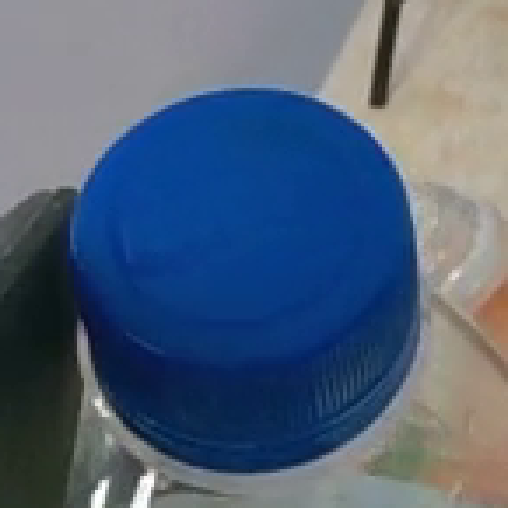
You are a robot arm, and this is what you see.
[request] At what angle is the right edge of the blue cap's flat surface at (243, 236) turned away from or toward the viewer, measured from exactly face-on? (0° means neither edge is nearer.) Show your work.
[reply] Normal (right, down, forward): x=-0.06, y=-0.41, z=-0.91
Result: 4 degrees toward
